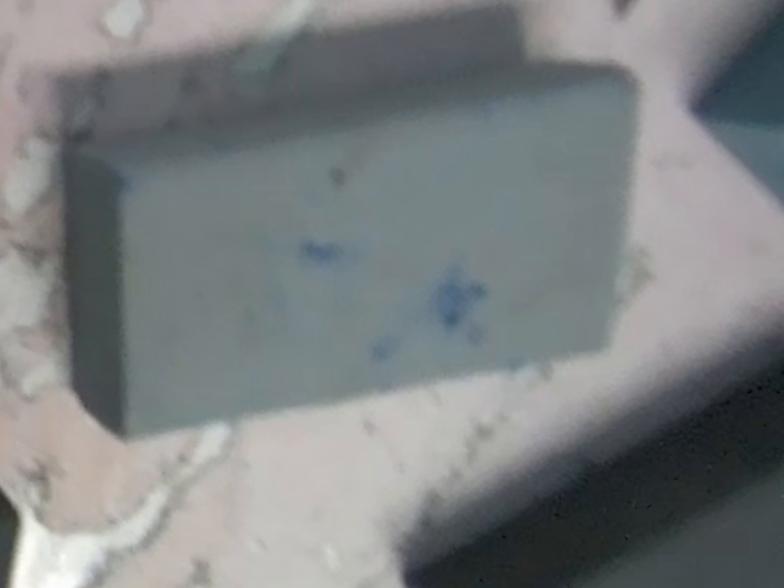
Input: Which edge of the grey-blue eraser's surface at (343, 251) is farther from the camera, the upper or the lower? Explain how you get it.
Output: Normal (right, down, forward): (0.63, 0.30, -0.72)
Result: the lower edge
